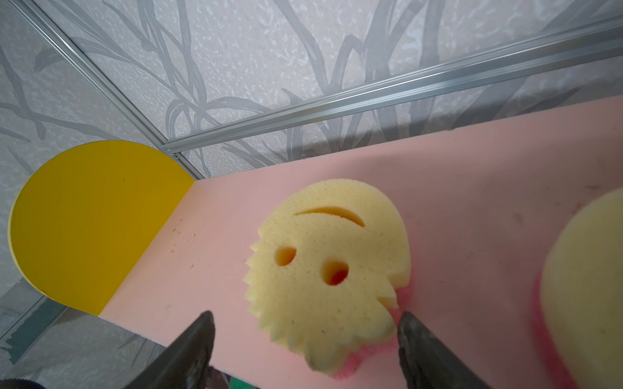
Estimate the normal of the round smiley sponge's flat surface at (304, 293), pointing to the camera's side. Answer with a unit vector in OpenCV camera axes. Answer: x=-0.31, y=-0.62, z=-0.72
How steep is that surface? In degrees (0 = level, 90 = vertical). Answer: 7°
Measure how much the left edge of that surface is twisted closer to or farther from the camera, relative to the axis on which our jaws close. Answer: 20° farther
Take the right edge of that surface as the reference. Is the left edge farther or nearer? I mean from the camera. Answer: farther
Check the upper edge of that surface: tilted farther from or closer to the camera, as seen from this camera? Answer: farther
